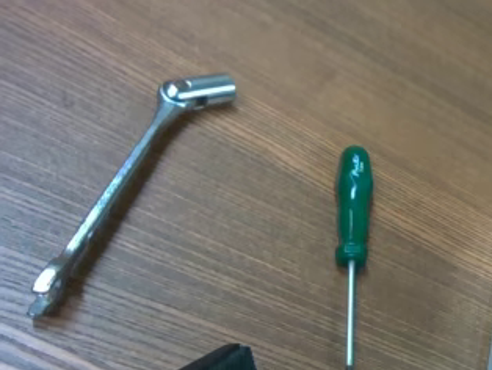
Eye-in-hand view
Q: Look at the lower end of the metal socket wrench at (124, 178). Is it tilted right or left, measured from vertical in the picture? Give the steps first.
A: Ends: lower (27, 315); upper (205, 60)
Result: left
